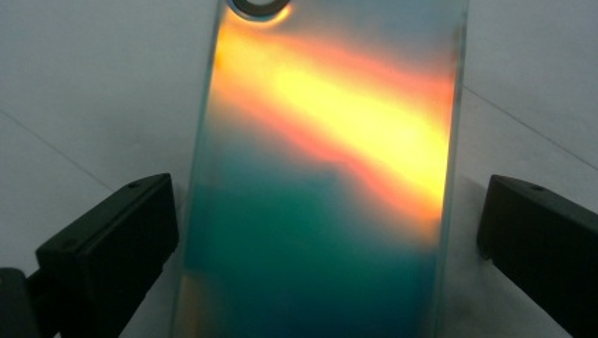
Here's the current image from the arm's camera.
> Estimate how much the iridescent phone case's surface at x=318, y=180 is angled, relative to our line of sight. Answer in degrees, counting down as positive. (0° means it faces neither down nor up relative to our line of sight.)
-2
